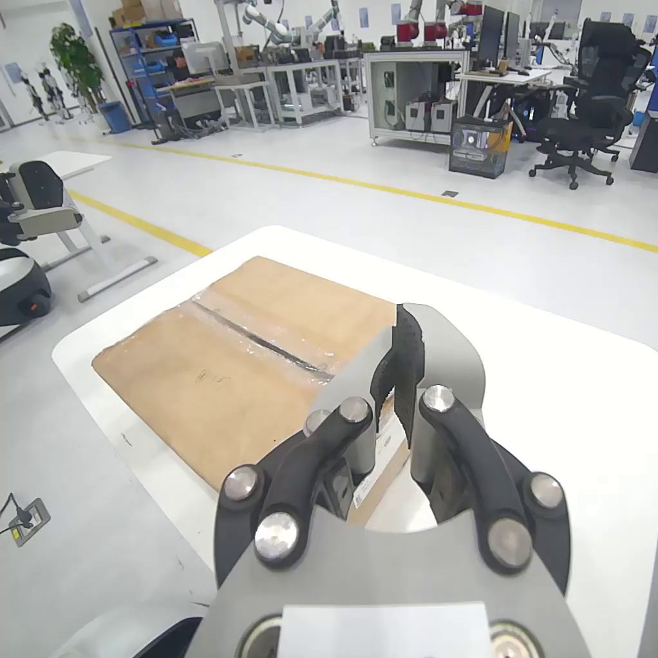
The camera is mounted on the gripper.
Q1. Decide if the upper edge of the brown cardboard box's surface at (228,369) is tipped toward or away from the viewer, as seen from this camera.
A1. Away from the viewer

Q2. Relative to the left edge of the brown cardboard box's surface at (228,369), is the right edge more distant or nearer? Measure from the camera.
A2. Nearer

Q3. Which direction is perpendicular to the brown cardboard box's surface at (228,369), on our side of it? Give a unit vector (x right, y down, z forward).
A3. (-0.21, -0.70, -0.68)

